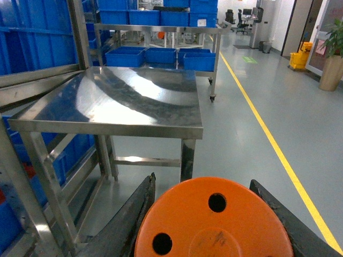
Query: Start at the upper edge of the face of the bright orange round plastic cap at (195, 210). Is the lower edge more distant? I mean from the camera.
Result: No.
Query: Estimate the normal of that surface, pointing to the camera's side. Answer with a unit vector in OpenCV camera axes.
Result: x=-0.01, y=-0.50, z=-0.86
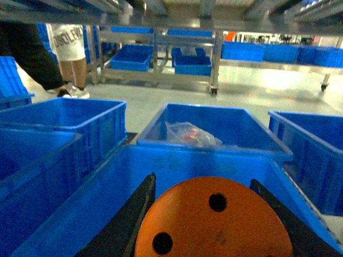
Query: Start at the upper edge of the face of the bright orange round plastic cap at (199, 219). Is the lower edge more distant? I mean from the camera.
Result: No.
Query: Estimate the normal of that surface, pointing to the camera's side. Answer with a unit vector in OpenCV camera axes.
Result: x=-0.04, y=-0.59, z=-0.80
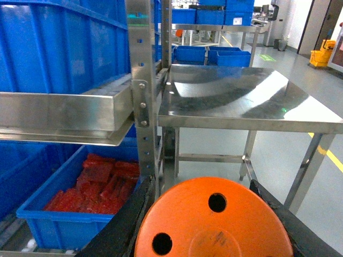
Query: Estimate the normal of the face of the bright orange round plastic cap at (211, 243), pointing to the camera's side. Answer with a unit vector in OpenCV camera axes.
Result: x=-0.01, y=-0.41, z=-0.91
